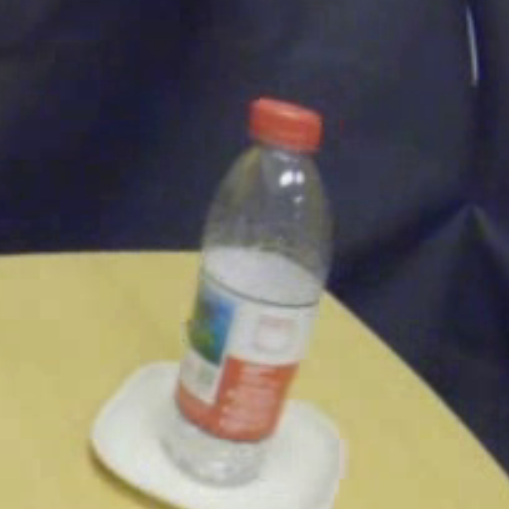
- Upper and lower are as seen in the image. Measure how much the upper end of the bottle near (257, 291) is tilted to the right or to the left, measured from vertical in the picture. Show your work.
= Ends: upper (283, 101); lower (203, 481)
Result: 12° to the right
